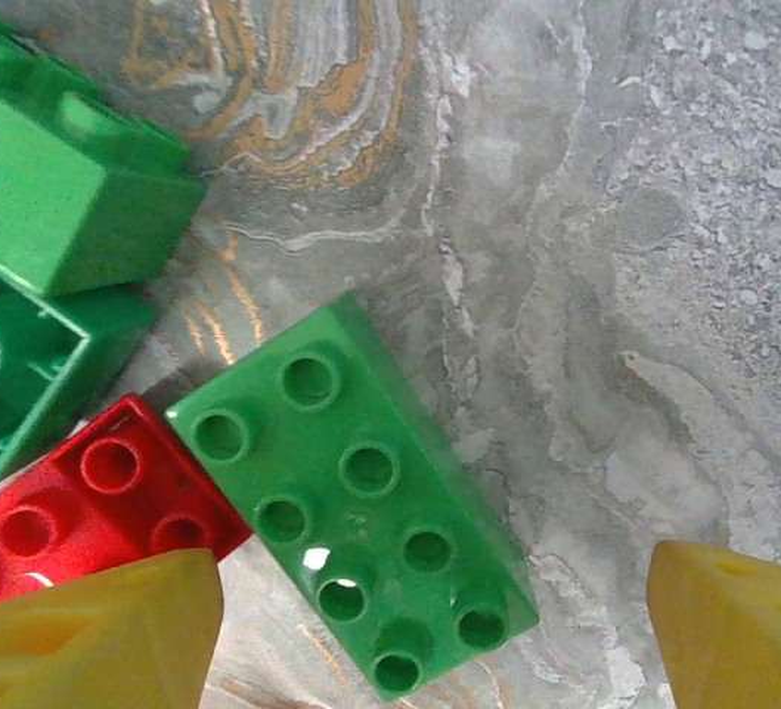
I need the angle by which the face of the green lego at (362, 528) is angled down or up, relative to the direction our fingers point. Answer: Up by 13°.
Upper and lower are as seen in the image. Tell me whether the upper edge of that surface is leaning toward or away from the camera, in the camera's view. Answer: Toward.
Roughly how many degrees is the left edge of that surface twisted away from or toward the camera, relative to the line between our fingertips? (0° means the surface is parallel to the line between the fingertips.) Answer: Away by 2°.
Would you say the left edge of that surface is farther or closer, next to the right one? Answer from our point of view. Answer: Farther.
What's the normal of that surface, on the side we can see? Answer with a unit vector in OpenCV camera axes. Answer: [-0.10, 0.21, -0.97]
